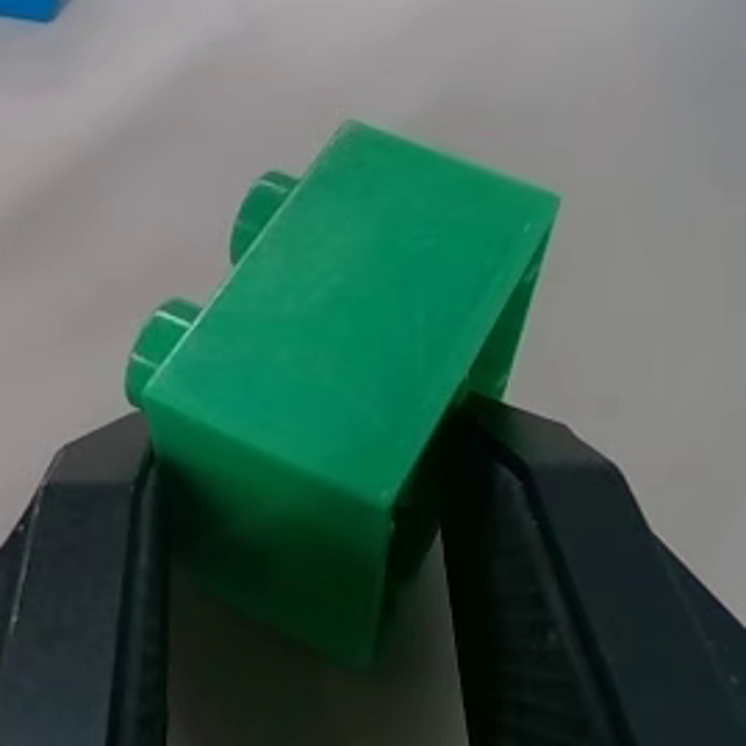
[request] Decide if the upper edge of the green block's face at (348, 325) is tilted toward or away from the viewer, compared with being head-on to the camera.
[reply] away from the viewer
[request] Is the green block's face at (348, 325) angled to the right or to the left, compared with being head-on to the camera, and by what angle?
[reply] 4 degrees to the right
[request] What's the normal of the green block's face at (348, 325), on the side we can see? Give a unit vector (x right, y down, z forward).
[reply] [0.07, -0.56, -0.83]
